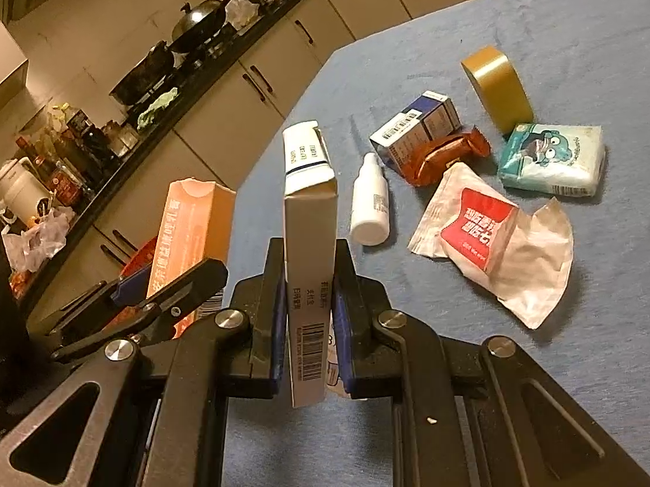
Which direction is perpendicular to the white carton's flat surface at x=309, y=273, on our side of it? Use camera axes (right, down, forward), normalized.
(0.15, 0.57, -0.81)
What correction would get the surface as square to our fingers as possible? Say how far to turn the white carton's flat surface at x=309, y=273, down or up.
turn it 6° up
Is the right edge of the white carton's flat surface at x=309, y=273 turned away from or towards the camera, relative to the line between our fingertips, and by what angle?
6° away from the camera
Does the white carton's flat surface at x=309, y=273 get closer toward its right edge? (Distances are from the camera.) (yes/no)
no
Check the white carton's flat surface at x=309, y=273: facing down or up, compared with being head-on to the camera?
down
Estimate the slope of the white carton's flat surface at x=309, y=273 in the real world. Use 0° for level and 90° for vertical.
84°
